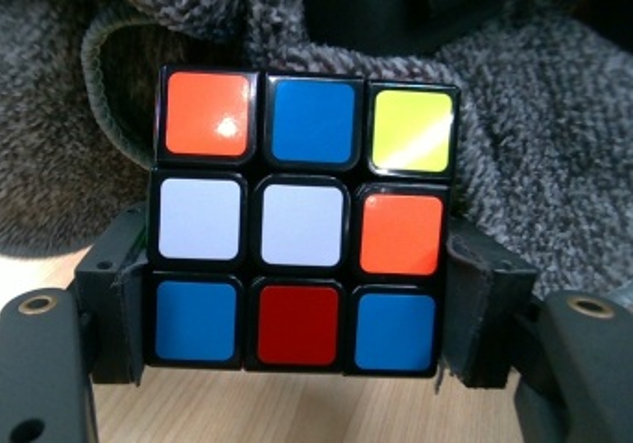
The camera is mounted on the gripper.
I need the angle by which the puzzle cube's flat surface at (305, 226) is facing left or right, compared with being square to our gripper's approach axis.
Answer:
Left by 1°.
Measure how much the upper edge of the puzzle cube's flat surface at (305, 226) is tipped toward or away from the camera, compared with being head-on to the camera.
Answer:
Toward by 5°.
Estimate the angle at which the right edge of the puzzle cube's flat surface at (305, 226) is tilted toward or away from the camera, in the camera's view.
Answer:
Away by 8°.
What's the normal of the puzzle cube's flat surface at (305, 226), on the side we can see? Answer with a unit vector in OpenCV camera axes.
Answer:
[0.17, 0.07, -0.98]
